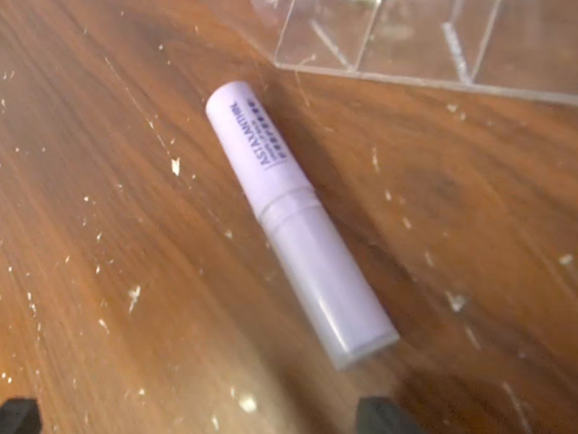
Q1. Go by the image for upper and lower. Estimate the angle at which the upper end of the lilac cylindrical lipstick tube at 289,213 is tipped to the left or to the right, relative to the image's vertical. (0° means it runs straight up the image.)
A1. 29° left.

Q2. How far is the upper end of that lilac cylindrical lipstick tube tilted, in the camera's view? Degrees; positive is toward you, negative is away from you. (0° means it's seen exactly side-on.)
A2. -24

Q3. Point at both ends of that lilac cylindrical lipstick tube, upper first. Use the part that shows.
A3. 220,87 and 367,356

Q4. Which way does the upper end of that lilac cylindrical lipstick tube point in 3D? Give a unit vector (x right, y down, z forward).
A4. x=-0.45, y=-0.82, z=0.36

